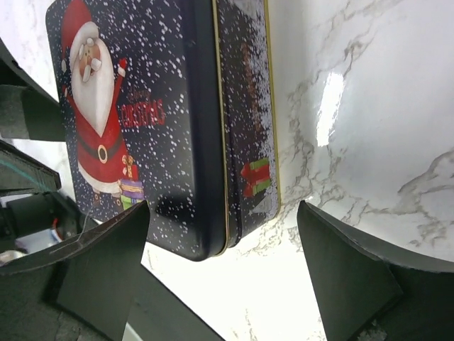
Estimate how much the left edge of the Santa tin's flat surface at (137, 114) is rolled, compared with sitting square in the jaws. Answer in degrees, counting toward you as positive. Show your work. Normal (right, down, forward): x=-0.65, y=0.17, z=-0.74
Line between the fingertips: x=1.00, y=-0.01, z=0.01
Result: -41
